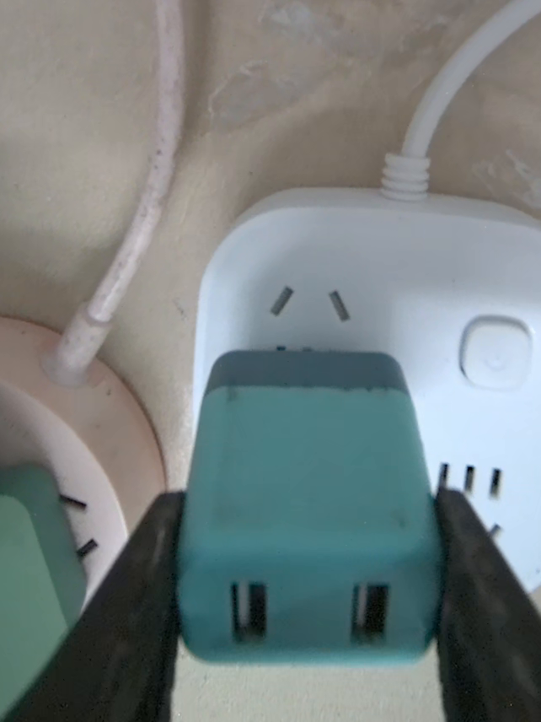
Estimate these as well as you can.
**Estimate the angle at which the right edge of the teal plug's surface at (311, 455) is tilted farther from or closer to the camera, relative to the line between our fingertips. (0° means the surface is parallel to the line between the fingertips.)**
Farther from the camera by 1 deg.

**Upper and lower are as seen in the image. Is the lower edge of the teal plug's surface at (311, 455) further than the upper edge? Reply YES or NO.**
NO

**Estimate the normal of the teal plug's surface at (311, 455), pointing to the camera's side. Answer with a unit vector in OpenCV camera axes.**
(-0.01, -0.79, -0.62)

